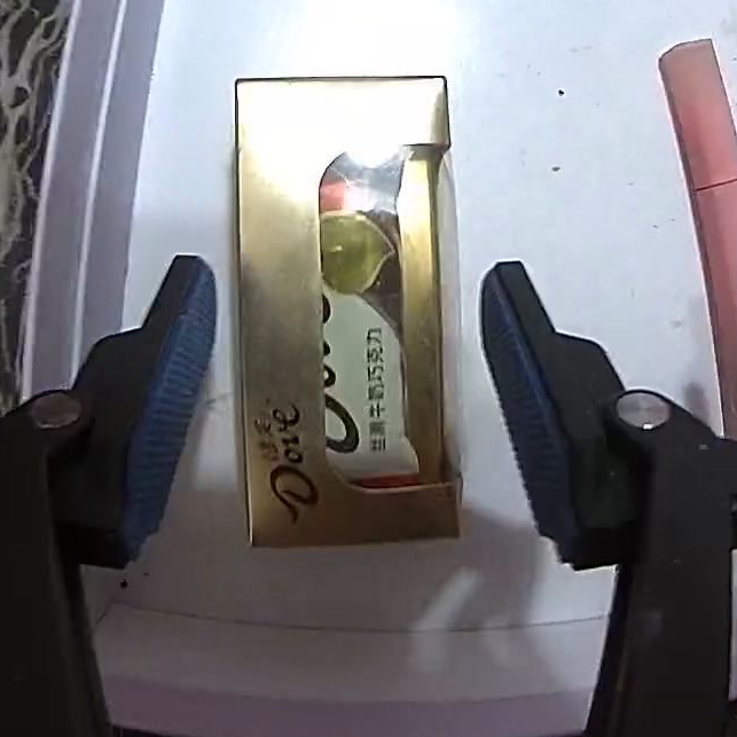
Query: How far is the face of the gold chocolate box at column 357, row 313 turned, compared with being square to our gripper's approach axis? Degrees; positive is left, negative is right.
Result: -5
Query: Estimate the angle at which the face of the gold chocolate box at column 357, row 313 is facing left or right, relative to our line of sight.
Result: right by 7°
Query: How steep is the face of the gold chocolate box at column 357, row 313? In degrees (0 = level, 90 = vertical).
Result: 4°
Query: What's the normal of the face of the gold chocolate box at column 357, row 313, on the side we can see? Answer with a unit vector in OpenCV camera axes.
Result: x=0.14, y=0.15, z=-0.98
